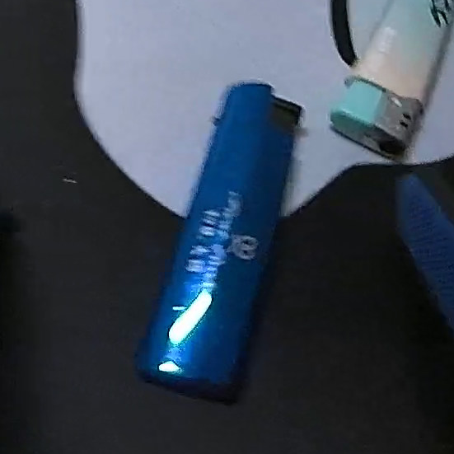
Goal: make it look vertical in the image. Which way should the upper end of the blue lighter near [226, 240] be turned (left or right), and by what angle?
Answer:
Turn it 15° left.
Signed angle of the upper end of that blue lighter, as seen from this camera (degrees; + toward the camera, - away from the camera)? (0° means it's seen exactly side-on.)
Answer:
-22
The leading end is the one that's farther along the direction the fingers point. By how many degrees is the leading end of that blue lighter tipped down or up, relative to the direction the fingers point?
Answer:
32° up.
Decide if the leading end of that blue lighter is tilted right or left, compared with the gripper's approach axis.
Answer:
Right.
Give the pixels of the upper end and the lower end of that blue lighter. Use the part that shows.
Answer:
[266, 85] and [182, 392]
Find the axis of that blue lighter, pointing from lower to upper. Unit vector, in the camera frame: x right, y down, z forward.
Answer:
[0.24, -0.90, 0.36]
